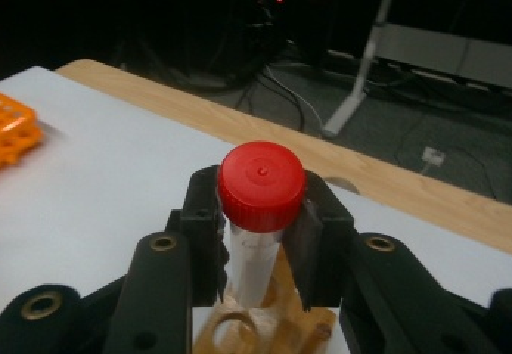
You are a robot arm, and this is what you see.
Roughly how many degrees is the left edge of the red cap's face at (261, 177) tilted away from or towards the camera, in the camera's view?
3° towards
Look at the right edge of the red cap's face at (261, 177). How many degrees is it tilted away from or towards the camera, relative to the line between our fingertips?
4° towards
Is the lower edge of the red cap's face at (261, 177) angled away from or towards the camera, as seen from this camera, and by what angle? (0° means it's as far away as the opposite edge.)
30° towards
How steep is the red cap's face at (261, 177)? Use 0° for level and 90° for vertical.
16°
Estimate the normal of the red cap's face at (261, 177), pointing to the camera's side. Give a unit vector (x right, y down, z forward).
x=0.03, y=-0.50, z=-0.86
